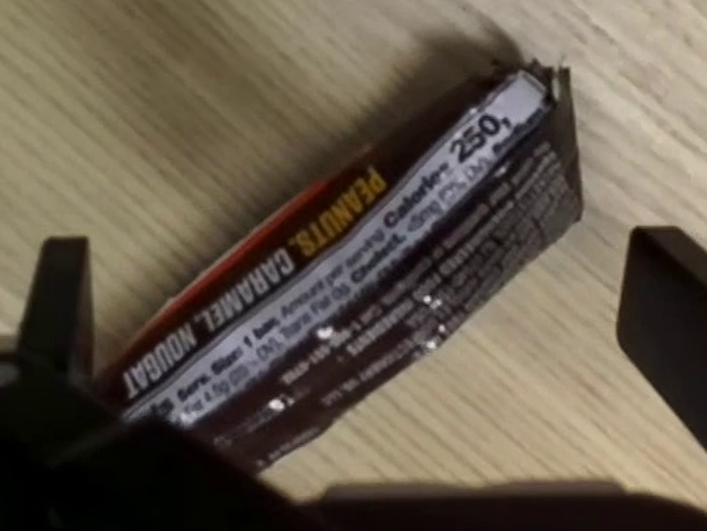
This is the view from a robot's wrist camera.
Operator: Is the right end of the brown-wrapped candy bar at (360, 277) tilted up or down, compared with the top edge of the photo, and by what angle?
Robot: up by 39°
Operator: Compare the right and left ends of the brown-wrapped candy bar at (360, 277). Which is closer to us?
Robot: right
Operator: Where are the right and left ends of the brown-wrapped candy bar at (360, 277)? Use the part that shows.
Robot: (587, 94) and (141, 452)
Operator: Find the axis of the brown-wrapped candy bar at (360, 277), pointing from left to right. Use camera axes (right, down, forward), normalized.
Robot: (0.77, -0.63, -0.14)
